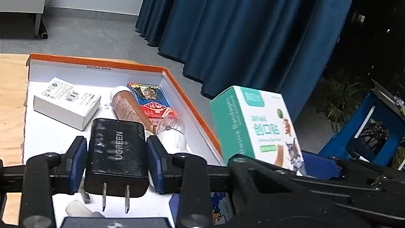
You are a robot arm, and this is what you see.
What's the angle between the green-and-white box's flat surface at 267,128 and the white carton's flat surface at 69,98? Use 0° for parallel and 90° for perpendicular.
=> 24°
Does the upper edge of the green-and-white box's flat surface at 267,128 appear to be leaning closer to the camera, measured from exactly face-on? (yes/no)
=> no
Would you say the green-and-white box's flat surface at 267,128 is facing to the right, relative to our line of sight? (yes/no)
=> yes
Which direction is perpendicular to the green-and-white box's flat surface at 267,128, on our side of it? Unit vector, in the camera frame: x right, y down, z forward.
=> x=0.60, y=-0.44, z=-0.67
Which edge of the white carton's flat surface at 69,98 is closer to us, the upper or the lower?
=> lower
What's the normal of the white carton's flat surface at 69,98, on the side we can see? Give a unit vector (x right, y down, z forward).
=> x=0.39, y=-0.77, z=-0.51
